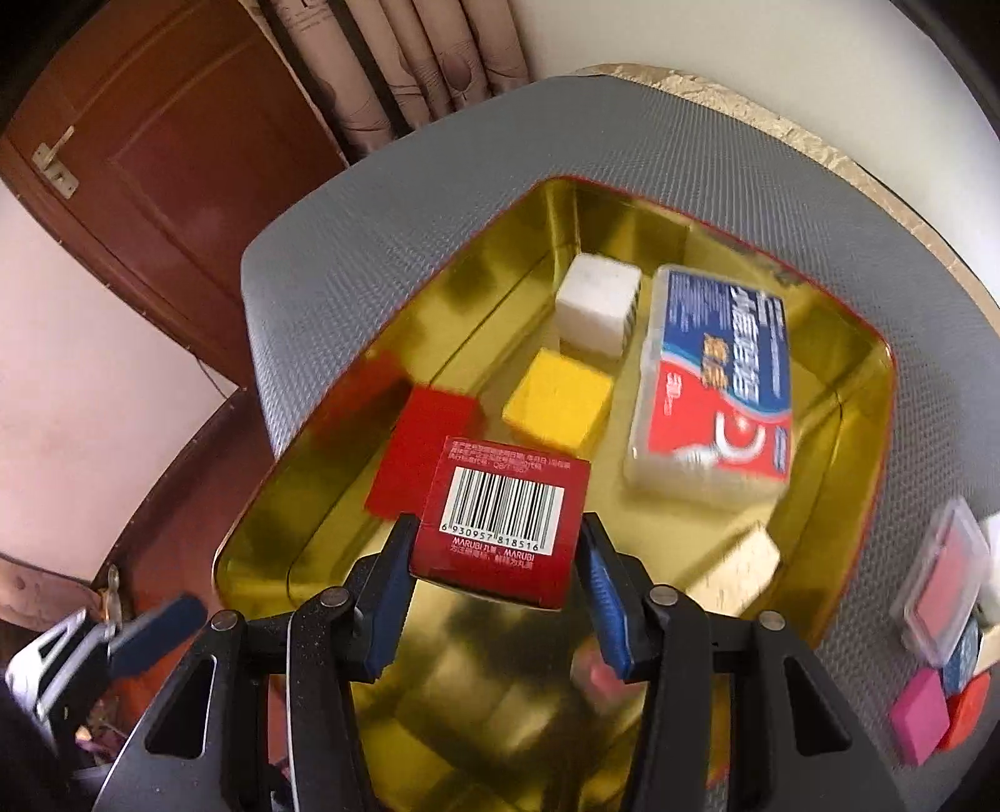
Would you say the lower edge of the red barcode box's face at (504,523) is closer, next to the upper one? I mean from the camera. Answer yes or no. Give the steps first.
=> Normal (right, down, forward): [-0.09, -0.46, -0.88]
Result: yes
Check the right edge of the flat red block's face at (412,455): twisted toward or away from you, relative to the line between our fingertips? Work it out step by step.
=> Normal (right, down, forward): [-0.21, -0.38, -0.90]
Line between the fingertips: [1.00, 0.00, 0.02]
Result: toward
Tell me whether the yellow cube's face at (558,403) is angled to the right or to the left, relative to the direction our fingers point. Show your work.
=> Normal (right, down, forward): [-0.19, -0.37, -0.91]
Fingers: [-0.02, -0.22, 0.98]
Result: left
